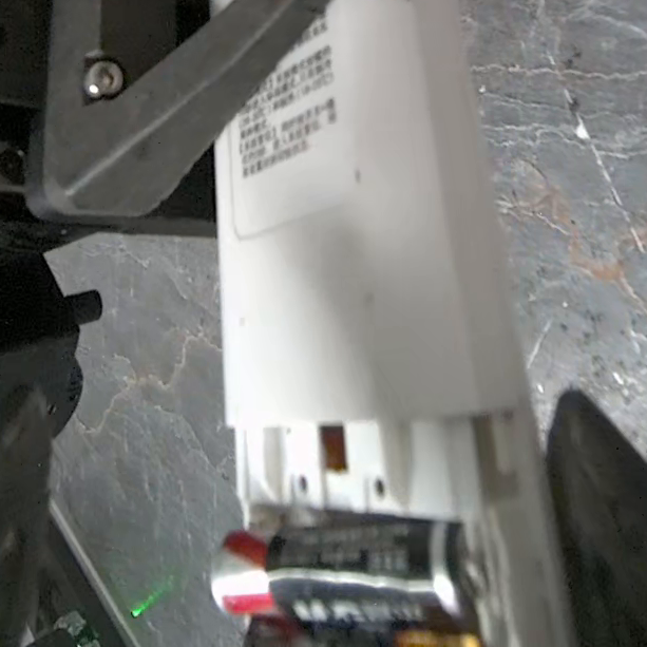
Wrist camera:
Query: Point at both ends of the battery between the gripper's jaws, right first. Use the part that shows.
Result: (471,568) and (211,578)
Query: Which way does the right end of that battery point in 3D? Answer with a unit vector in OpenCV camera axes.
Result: (0.75, -0.19, -0.63)
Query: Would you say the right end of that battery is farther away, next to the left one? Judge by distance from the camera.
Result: no
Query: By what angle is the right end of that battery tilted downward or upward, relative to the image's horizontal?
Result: up by 2 degrees
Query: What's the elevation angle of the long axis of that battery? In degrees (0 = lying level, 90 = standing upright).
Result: 9 degrees
